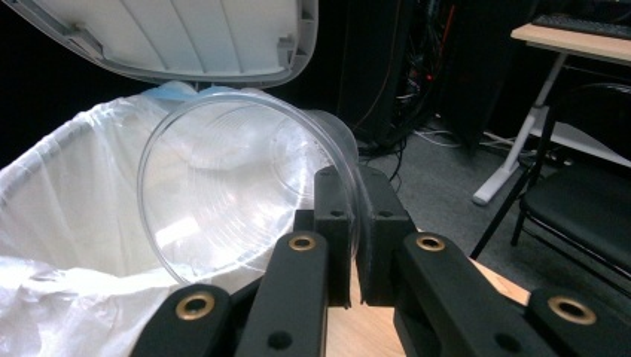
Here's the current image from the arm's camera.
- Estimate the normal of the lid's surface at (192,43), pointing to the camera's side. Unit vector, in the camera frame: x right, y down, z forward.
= (-0.04, 0.96, -0.27)
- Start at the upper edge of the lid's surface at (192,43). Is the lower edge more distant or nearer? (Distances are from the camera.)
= more distant
